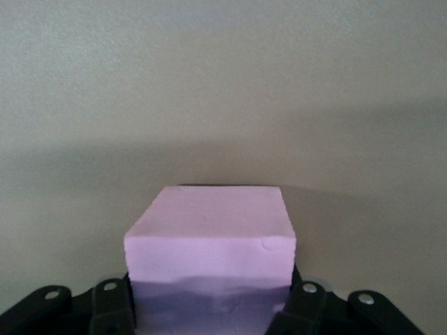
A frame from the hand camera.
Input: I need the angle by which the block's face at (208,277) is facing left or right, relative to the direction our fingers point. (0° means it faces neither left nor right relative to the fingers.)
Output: right by 1 degree
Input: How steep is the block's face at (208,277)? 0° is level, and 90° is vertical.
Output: 5 degrees
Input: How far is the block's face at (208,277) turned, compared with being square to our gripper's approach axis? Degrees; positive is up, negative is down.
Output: -10
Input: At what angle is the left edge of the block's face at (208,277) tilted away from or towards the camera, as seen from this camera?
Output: away by 5 degrees
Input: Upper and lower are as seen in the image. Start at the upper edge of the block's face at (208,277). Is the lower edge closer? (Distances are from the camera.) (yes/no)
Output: no
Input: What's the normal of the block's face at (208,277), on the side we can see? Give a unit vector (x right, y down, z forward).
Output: x=-0.02, y=0.29, z=-0.96
